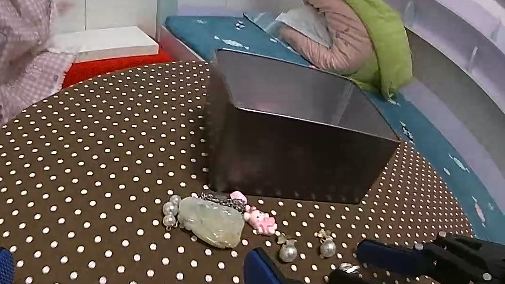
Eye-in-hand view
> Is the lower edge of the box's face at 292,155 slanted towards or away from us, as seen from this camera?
away
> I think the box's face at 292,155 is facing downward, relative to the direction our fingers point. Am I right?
yes
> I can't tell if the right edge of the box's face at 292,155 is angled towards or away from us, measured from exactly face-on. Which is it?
away
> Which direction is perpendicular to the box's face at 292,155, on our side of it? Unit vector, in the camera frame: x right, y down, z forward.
[0.18, 0.63, -0.76]
